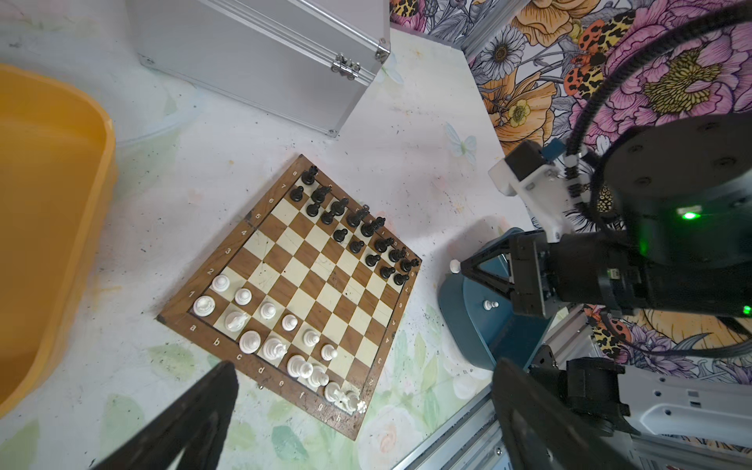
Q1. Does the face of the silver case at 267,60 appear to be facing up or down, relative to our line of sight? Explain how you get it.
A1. Normal (right, down, forward): x=0.00, y=0.94, z=-0.33
Result: down

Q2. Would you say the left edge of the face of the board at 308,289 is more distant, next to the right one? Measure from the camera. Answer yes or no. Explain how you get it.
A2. Normal (right, down, forward): x=0.52, y=-0.29, z=-0.80
Result: no

